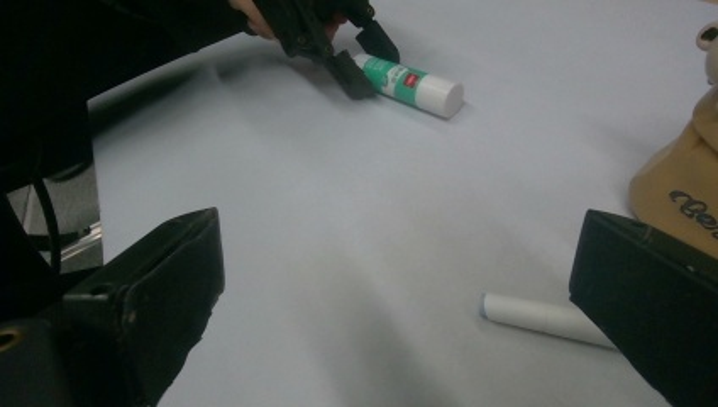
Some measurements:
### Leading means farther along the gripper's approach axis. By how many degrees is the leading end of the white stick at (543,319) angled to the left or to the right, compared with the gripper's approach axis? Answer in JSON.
{"direction": "left", "degrees": 68}

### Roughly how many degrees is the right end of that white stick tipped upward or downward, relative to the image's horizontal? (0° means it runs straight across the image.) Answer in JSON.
{"direction": "down", "degrees": 14}

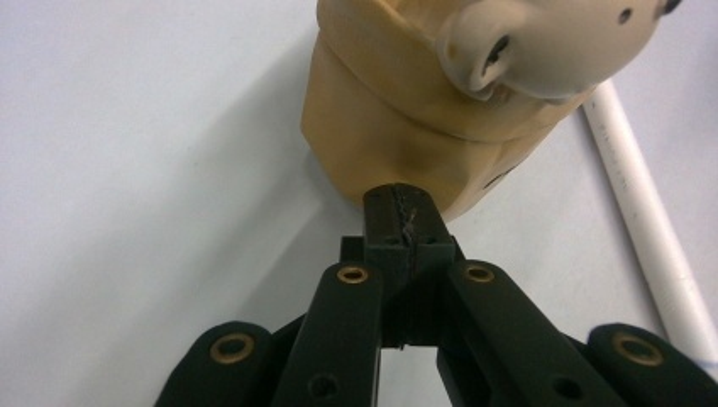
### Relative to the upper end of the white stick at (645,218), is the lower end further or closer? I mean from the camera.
Closer.

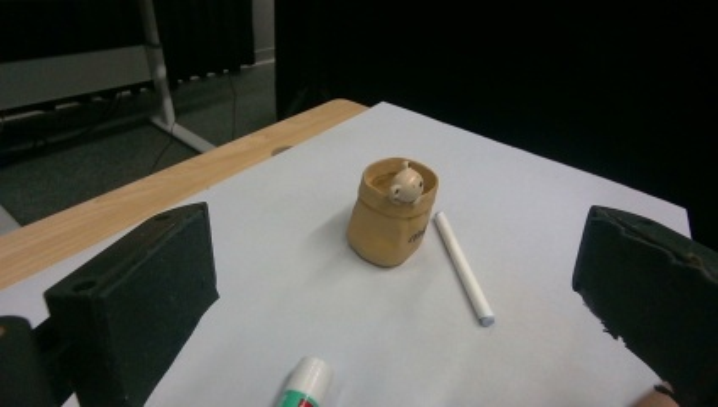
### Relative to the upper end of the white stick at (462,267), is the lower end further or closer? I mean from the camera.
Closer.

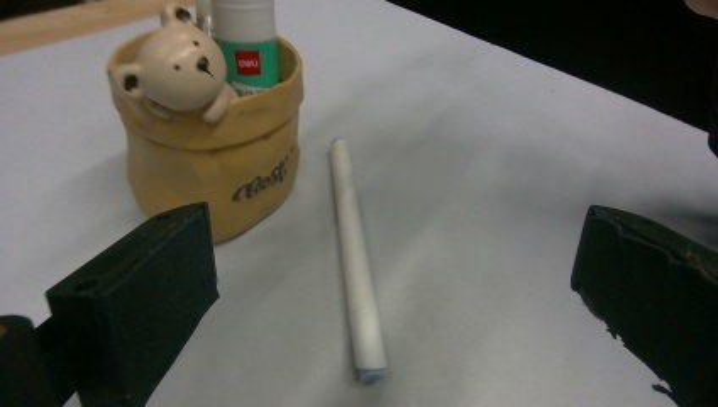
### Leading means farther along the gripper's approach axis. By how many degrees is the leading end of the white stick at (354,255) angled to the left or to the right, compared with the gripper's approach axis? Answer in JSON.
{"direction": "left", "degrees": 9}

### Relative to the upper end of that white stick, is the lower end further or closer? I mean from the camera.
Closer.

